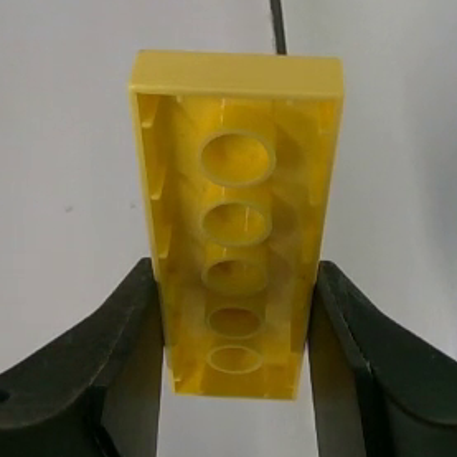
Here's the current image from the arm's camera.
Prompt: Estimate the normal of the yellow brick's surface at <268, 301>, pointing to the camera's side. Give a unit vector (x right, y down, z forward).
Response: x=-0.09, y=0.73, z=-0.68

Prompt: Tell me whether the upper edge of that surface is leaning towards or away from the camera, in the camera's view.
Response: Towards the camera.

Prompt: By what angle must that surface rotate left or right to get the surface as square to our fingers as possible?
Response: Turn it right by 4°.

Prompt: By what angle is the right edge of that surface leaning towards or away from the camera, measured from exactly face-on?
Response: Towards the camera by 4°.

